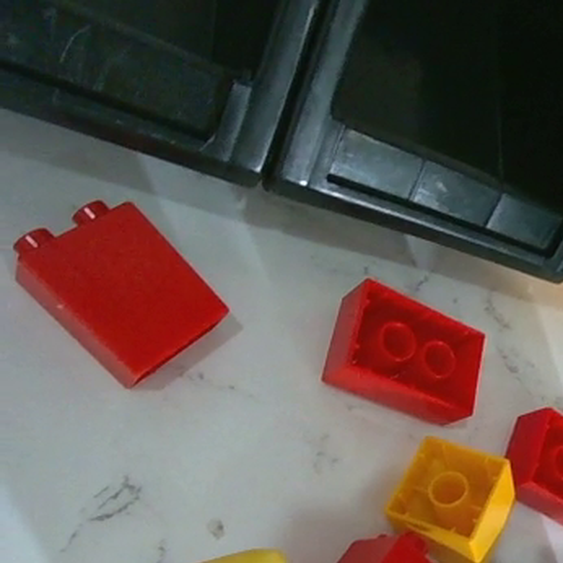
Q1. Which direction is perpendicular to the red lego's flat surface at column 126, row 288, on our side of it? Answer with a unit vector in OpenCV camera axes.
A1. (0.32, -0.35, -0.88)

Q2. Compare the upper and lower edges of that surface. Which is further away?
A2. Upper

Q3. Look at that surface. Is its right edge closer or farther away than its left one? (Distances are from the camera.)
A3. Farther away

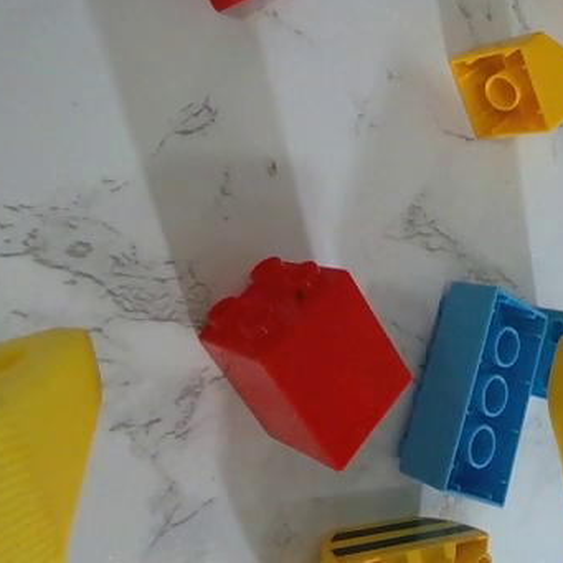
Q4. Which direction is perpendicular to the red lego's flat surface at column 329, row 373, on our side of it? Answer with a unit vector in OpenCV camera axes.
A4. (0.56, 0.10, -0.82)

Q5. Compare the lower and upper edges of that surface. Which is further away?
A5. Lower

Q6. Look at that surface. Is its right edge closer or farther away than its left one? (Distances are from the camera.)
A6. Farther away

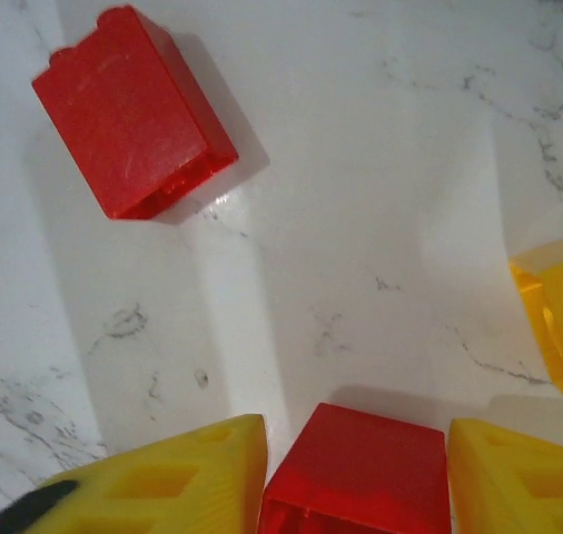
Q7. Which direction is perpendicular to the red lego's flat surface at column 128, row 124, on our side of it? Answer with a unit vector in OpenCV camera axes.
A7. (-0.34, 0.09, -0.94)

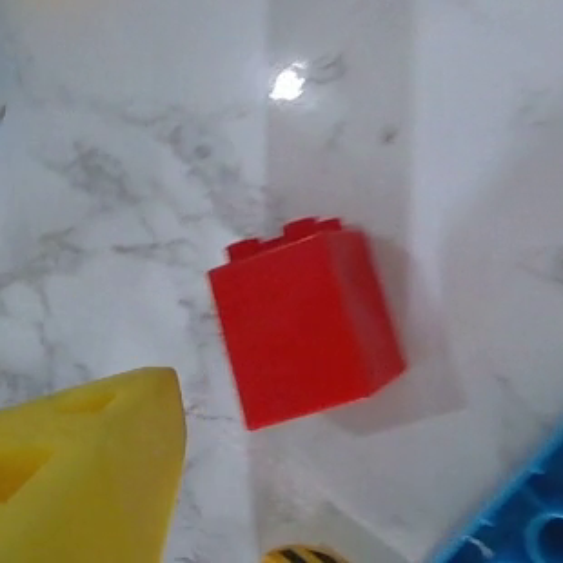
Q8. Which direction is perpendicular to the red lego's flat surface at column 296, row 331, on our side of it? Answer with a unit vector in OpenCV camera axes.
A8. (-0.43, 0.06, -0.90)

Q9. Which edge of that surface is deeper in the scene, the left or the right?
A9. Left

